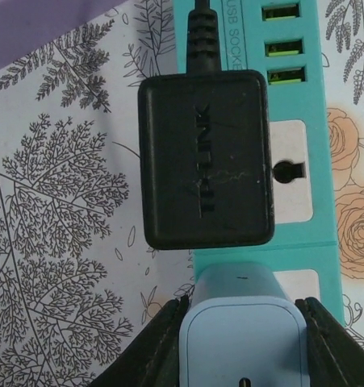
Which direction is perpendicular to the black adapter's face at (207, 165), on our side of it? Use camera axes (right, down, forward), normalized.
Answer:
[-0.16, -0.02, -0.99]
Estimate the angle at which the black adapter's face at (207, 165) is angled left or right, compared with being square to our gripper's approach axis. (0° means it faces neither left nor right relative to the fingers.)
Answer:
1° right
